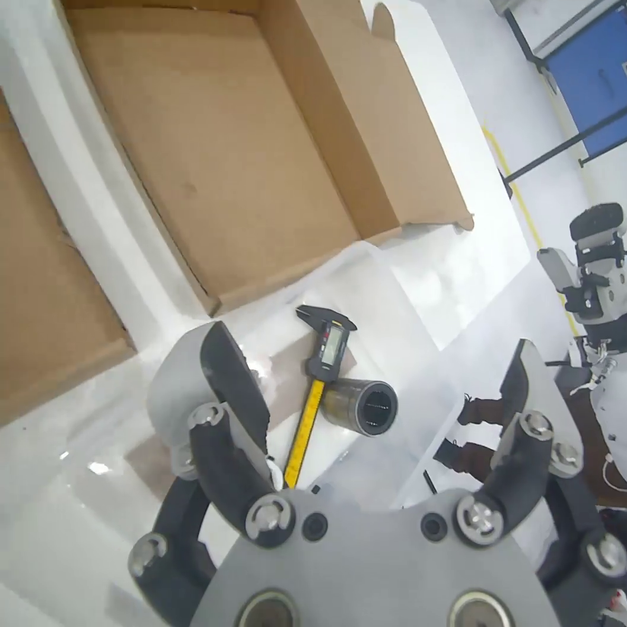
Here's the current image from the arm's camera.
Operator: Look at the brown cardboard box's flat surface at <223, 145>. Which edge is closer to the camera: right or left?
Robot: left
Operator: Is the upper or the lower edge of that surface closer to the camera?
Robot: lower
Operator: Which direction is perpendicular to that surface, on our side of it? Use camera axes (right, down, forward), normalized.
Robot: [0.40, -0.15, -0.90]
